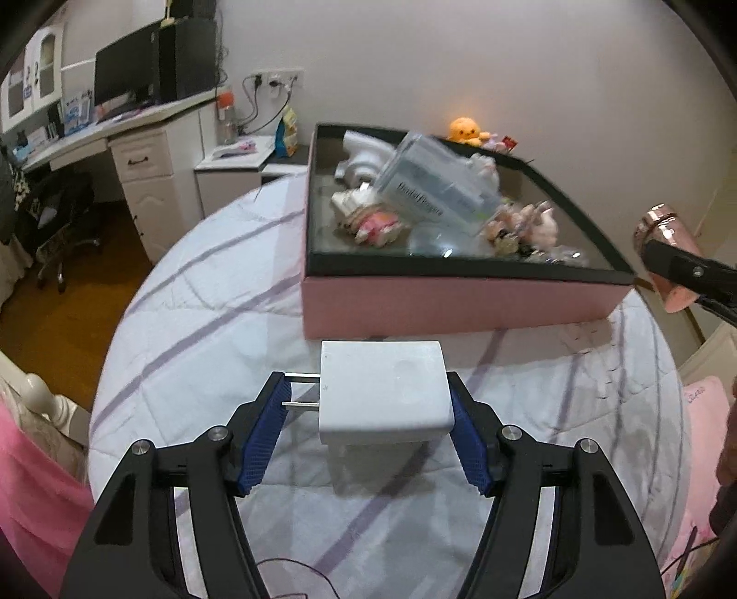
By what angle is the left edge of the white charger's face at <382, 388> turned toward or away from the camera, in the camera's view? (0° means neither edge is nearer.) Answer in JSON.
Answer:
{"direction": "toward", "degrees": 8}
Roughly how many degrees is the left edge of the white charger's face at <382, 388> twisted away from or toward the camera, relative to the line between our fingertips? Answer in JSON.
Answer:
{"direction": "toward", "degrees": 3}
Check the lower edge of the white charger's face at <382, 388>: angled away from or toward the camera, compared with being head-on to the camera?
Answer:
Toward
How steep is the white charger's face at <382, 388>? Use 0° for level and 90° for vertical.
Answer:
4°
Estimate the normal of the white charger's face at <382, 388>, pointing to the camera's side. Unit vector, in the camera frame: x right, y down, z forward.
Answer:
(0.09, -0.64, -0.76)
